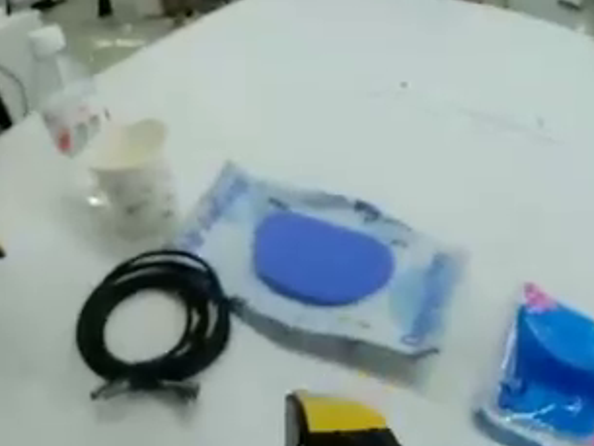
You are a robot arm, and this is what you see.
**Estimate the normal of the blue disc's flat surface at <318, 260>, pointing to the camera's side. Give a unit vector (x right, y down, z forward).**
(-0.02, -0.75, -0.66)

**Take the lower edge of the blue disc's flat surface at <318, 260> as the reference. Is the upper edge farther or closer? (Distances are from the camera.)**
Farther.

